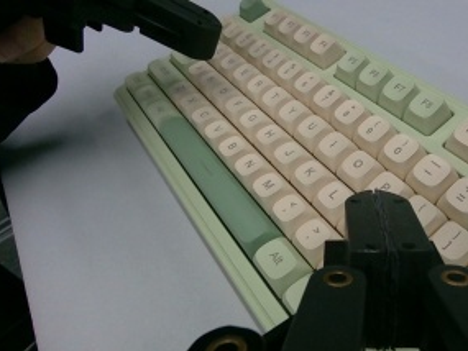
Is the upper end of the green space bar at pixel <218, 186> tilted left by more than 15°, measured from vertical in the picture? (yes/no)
Yes.
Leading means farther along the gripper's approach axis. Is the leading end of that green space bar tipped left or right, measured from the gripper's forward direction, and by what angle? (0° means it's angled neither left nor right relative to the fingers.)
Left by 43°.
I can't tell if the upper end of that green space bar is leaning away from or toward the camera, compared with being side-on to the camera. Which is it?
Away.
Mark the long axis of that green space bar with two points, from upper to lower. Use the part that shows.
<166, 120> and <266, 247>
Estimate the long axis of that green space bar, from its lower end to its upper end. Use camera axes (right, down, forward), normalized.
[-0.44, -0.54, 0.71]
